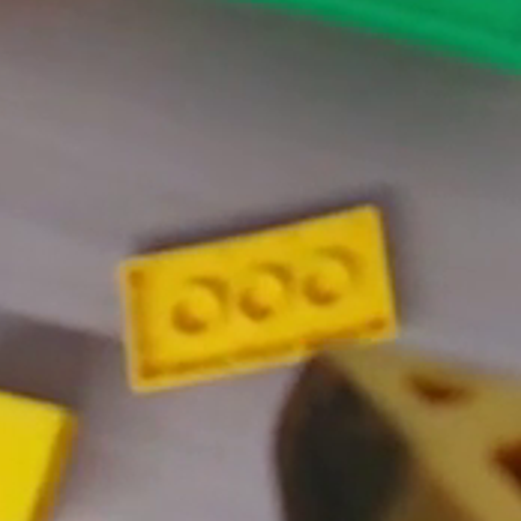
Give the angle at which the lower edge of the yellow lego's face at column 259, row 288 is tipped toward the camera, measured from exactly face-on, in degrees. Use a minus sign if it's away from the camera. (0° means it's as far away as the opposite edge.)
7
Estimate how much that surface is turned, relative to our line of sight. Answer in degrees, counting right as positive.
-1
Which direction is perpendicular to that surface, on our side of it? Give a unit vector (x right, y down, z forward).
x=-0.02, y=-0.14, z=-0.99
